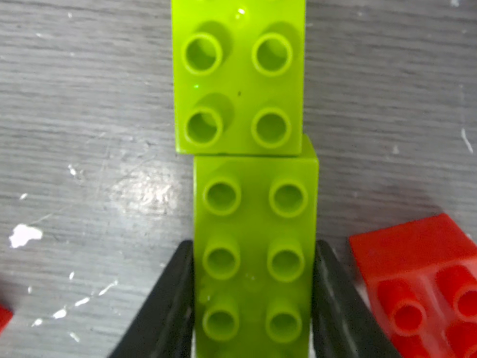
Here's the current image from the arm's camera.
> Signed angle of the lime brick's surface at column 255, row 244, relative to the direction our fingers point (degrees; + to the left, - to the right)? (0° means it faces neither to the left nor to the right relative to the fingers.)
-2
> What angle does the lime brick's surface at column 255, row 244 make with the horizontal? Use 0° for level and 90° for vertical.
4 deg
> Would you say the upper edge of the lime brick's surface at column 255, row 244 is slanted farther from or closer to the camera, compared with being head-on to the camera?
Closer to the camera
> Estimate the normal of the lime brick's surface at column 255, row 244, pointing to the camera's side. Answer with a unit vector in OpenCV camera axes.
x=-0.03, y=0.40, z=-0.92
